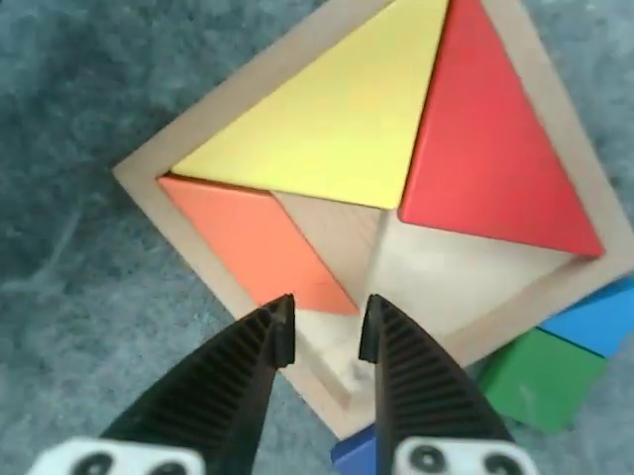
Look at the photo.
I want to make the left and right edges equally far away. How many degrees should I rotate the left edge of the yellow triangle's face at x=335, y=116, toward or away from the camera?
Turn it away from the camera by 3°.

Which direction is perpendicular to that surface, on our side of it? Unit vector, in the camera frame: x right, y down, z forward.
[0.01, 0.28, -0.96]

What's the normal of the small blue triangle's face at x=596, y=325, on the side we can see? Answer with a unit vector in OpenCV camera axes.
[0.03, 0.30, -0.95]

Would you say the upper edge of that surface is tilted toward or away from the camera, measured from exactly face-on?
Toward the camera.

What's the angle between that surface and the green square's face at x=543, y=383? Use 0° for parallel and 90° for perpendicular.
3°.

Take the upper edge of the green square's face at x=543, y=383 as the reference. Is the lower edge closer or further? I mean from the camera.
Further.

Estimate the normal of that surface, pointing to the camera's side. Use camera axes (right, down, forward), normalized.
[0.07, 0.28, -0.96]

